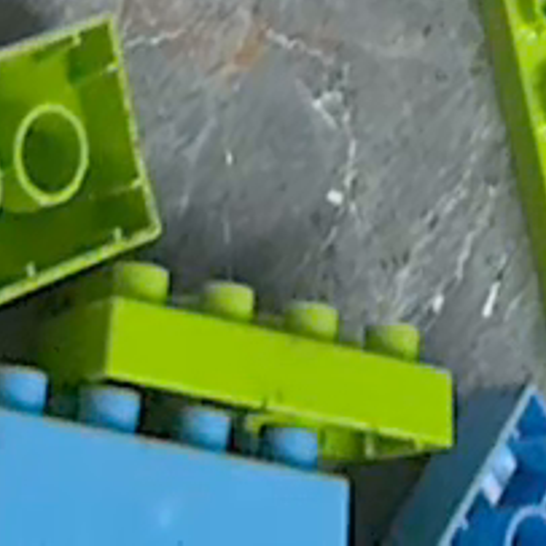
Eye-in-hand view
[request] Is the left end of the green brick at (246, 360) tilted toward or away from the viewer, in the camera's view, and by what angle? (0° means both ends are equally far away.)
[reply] Toward the viewer by 26°
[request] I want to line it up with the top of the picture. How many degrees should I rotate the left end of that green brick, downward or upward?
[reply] Turn it downward by 15°
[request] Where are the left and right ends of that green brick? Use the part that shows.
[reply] (45, 308) and (453, 414)
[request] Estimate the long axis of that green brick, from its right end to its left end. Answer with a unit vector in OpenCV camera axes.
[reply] x=-0.88, y=-0.18, z=-0.44
